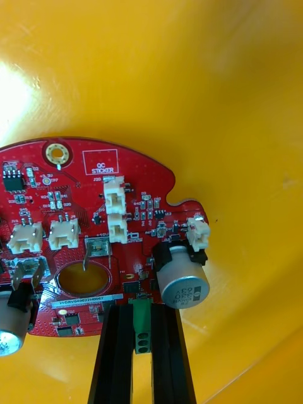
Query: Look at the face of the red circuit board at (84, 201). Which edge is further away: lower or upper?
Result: lower
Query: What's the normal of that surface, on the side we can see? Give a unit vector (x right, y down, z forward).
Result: [0.15, 0.51, -0.85]
